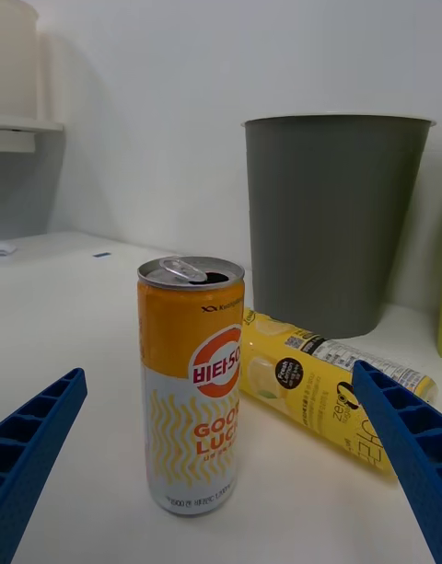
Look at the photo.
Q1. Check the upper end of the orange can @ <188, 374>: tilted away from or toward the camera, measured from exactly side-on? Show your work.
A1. Ends: upper <187, 257>; lower <189, 514>
Axis, lower to upper (right, down, forward): x=0.02, y=-0.94, z=-0.34
Result: toward the camera

